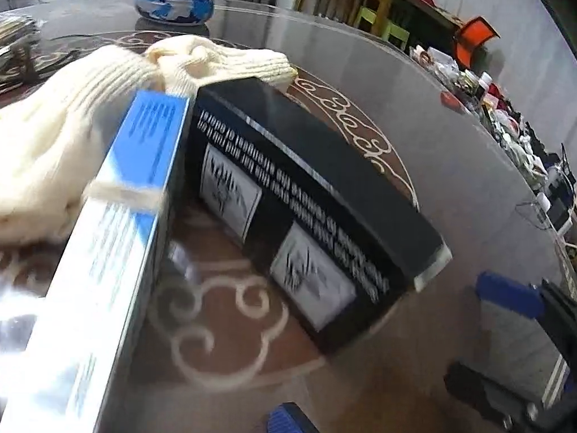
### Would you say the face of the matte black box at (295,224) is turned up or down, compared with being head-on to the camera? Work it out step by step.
Normal (right, down, forward): (-0.62, 0.32, -0.71)
Result: Down.

